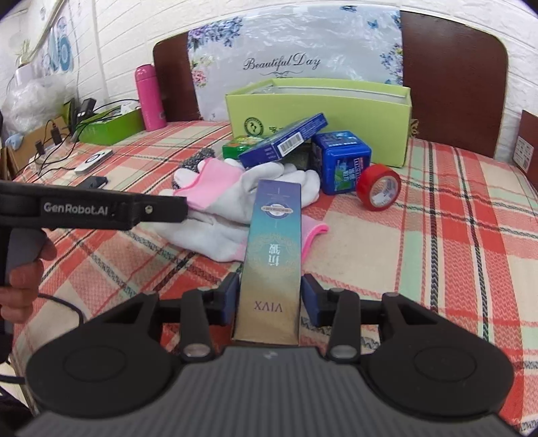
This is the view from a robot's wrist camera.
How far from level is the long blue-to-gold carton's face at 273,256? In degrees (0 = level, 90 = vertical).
10 degrees

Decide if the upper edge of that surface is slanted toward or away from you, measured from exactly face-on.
Away

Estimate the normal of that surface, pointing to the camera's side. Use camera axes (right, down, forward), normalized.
[0.01, -0.68, -0.73]

